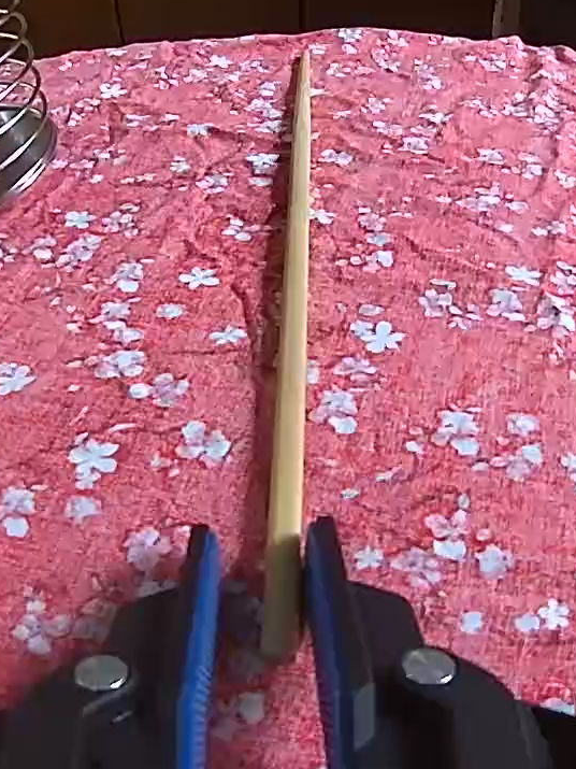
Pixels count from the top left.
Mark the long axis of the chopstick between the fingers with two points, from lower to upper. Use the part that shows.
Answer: column 276, row 660 and column 303, row 53
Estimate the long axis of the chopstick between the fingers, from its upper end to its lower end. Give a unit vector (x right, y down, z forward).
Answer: [-0.04, 0.76, -0.65]
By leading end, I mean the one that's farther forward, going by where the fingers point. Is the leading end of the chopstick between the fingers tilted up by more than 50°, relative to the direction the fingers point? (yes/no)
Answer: No
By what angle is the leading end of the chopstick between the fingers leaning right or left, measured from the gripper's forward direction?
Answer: Right by 4°
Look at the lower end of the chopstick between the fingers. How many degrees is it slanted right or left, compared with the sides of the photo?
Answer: Left by 3°
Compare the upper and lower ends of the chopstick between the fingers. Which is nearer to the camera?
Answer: The lower end
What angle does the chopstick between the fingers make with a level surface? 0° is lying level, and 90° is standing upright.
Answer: 1°
